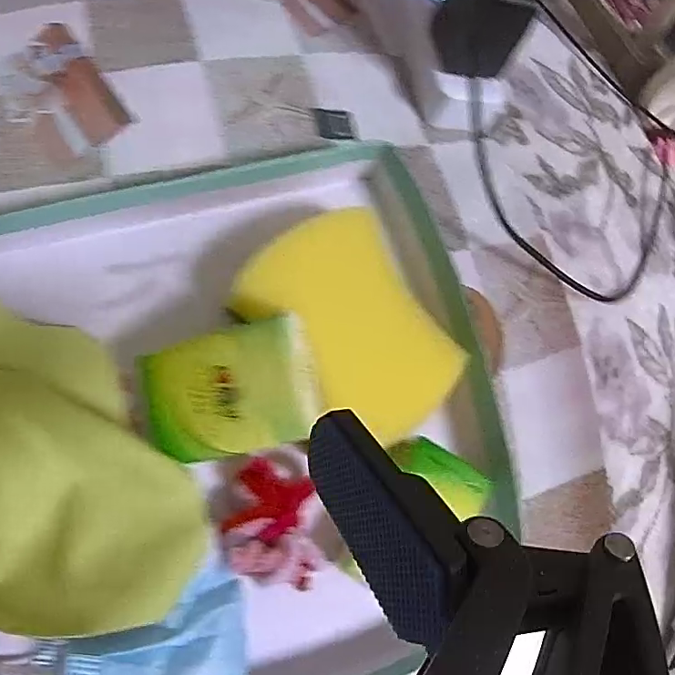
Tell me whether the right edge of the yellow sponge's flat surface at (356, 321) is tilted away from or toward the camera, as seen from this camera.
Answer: Away from the camera
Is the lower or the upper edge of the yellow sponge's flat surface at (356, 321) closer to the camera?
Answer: The lower edge
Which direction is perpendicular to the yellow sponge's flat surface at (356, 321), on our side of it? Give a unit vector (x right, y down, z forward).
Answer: (0.31, -0.25, -0.92)
